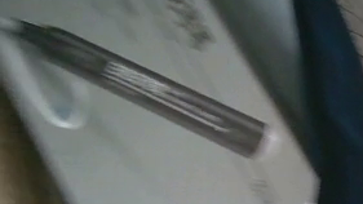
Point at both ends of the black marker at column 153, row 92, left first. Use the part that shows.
column 1, row 17 and column 269, row 148
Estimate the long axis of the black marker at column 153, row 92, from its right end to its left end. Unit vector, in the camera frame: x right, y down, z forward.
(-0.74, -0.35, 0.57)
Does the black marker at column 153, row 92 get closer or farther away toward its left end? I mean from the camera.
Farther away.
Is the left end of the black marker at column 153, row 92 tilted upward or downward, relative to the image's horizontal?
Up.
